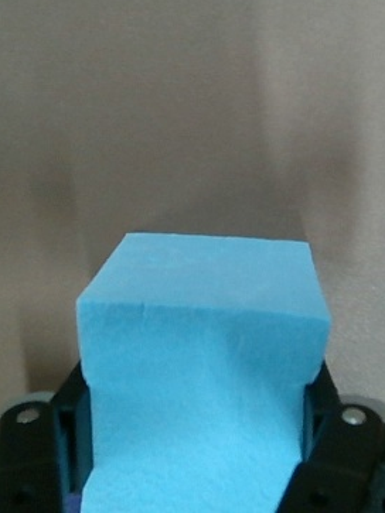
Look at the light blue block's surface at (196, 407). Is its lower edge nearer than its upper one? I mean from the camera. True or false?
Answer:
false
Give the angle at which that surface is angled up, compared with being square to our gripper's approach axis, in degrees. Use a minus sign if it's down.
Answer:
-8
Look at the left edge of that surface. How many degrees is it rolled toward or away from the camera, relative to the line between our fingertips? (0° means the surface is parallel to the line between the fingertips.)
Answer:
0 deg
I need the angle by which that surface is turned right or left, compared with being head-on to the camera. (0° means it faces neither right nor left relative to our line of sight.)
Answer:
left by 4 deg
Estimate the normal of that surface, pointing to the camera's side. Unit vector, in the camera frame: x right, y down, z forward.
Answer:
x=-0.07, y=0.36, z=-0.93
